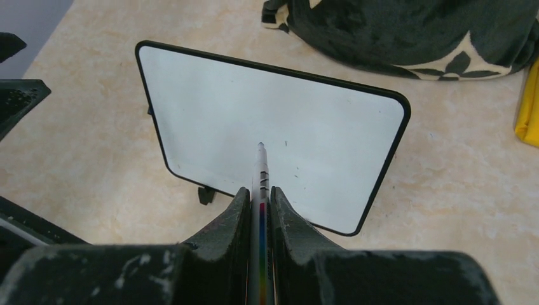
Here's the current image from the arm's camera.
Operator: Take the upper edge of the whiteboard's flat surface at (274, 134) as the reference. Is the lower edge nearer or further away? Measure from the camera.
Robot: Further away.
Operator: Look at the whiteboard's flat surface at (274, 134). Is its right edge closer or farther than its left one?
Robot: Closer.
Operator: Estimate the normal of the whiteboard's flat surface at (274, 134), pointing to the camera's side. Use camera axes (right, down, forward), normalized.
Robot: (-0.38, 0.59, -0.71)
